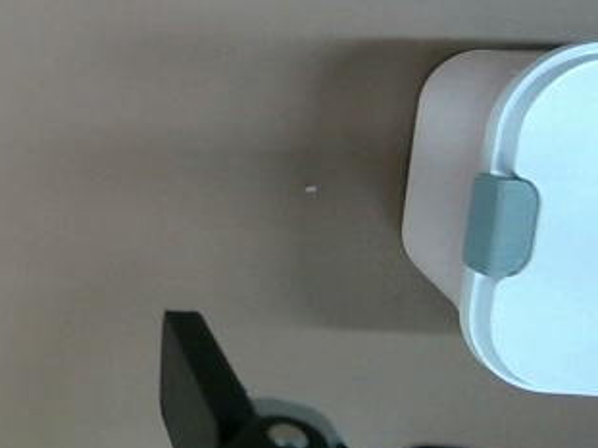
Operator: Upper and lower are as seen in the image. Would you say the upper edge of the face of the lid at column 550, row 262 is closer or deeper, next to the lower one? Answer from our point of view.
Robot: closer
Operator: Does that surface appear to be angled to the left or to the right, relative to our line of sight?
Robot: right
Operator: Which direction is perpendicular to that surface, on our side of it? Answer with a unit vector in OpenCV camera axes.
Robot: [0.35, 0.36, -0.87]
